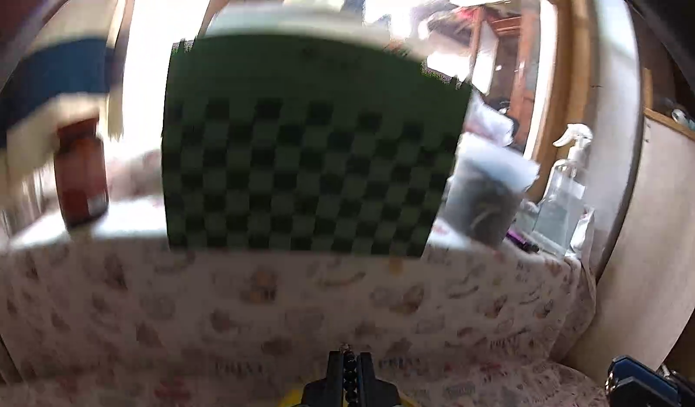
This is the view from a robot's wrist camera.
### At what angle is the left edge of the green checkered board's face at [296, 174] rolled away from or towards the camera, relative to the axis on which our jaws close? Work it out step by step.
Normal (right, down, forward): [0.21, 0.36, -0.91]
Line between the fingertips: [1.00, 0.01, 0.02]
Result: 11° towards

